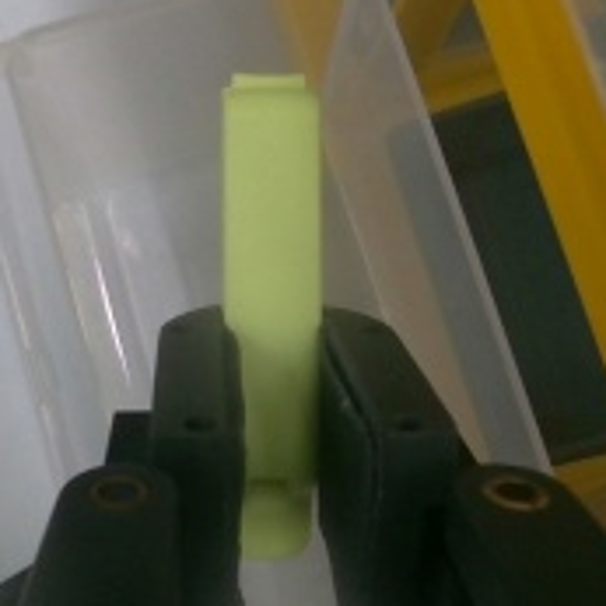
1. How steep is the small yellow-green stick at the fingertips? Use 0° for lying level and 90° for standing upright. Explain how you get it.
Ends: lower [287, 555]; upper [260, 77]
Axis, upper to lower (right, down, forward): (0.05, 0.99, 0.16)
Up: (0.12, -0.14, -0.98)
Result: 17°.
